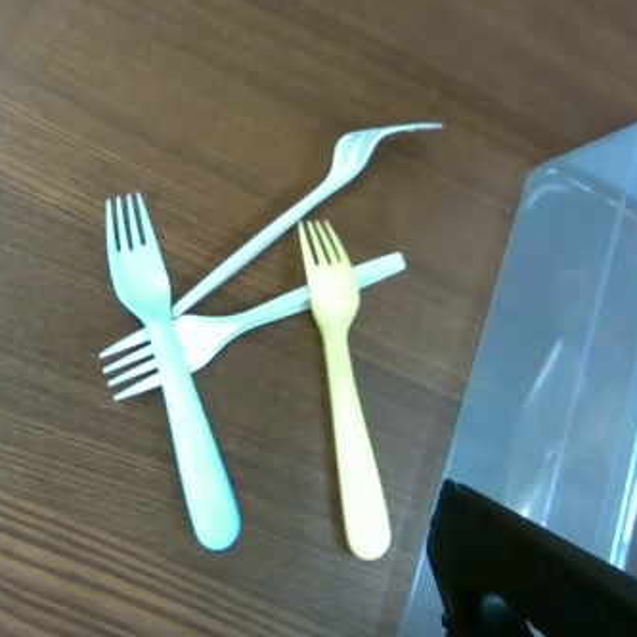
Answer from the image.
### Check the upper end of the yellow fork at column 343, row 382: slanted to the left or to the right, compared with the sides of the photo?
to the left

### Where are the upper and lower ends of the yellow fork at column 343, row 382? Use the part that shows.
column 319, row 220 and column 368, row 559

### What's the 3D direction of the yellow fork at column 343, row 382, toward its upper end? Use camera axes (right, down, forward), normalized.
x=-0.13, y=-0.99, z=0.01

